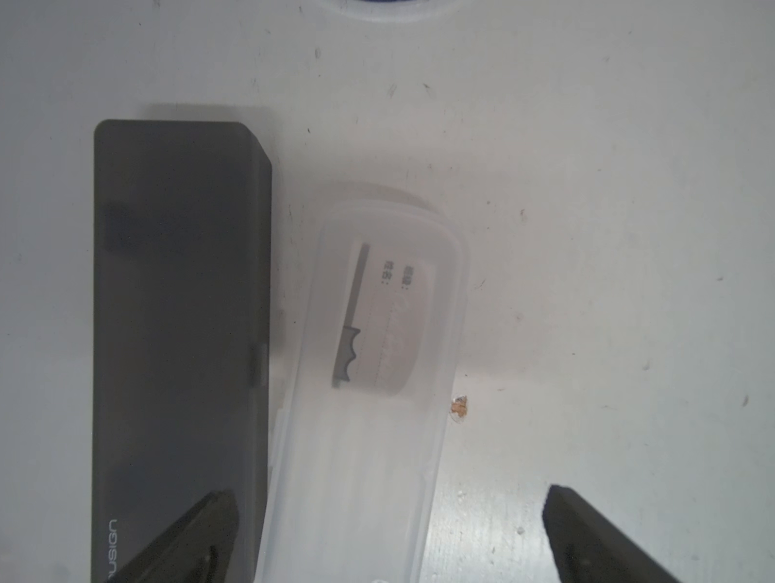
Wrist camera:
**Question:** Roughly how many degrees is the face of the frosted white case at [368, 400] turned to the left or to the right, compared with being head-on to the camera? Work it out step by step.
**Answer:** Normal (right, down, forward): x=0.06, y=-0.03, z=-1.00
Result: 0°

